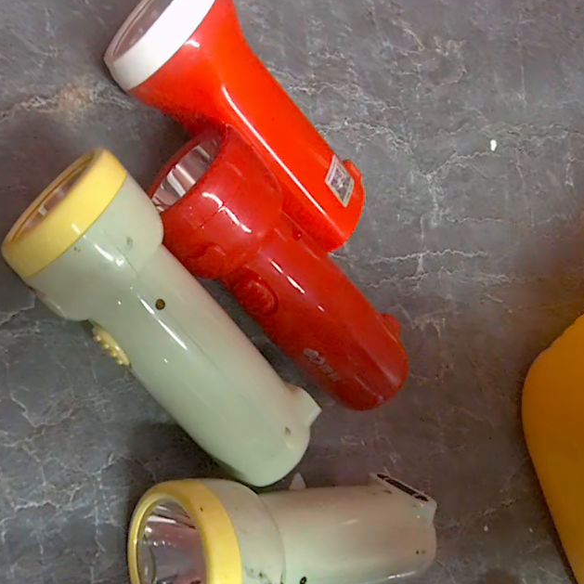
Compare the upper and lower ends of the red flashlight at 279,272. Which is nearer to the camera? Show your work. Ends: upper 171,160; lower 396,393
Axis, lower to upper (right, down, forward): (-0.58, -0.58, -0.57)
Result: upper
